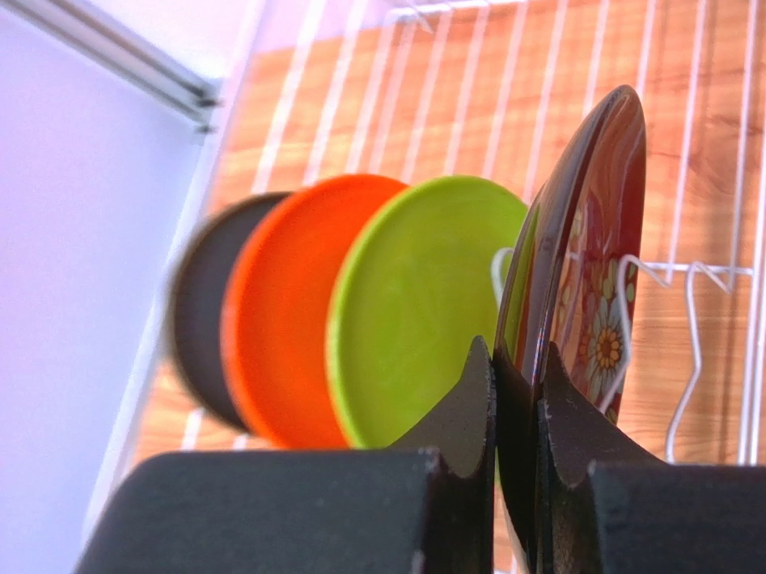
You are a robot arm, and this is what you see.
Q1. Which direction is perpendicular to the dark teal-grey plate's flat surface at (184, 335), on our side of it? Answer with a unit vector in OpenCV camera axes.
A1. x=0.64, y=-0.06, z=-0.77

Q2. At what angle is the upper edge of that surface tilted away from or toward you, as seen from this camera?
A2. 0°

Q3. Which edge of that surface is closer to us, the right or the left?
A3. left

